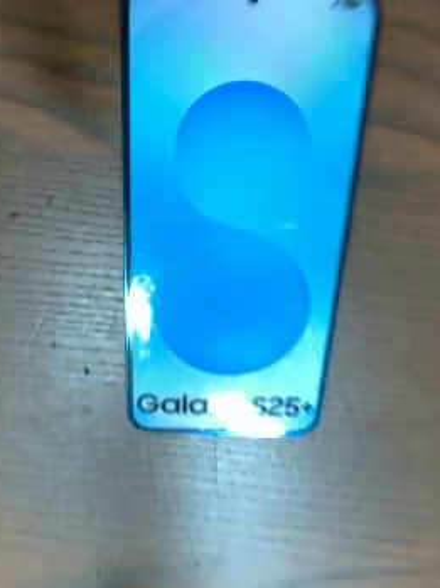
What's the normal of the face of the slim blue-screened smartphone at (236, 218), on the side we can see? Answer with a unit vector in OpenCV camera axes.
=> [0.06, 0.39, -0.92]
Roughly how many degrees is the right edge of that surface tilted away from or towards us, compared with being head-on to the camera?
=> Away from us by 5 deg
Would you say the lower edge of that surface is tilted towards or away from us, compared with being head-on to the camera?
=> Away from us
